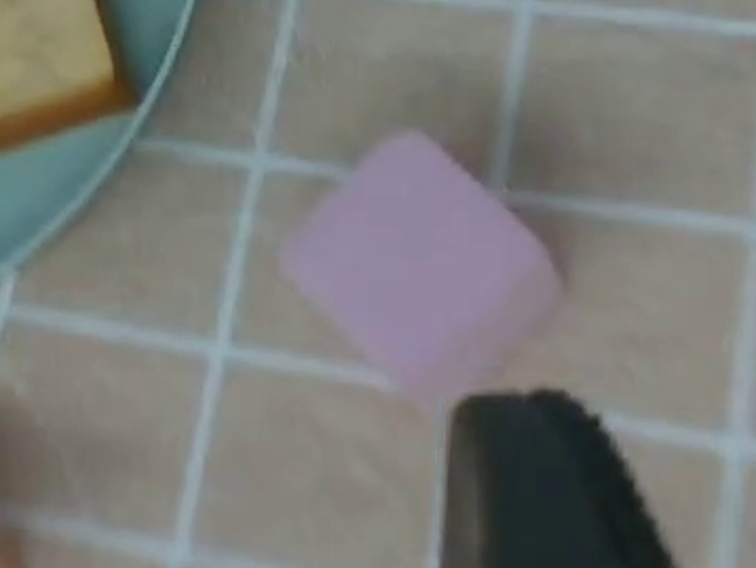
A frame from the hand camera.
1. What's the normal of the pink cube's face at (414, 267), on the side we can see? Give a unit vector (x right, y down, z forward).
[-0.17, -0.27, -0.95]
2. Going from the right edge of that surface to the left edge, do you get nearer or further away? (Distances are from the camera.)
further away
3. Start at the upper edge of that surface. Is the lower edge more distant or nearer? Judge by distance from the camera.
nearer
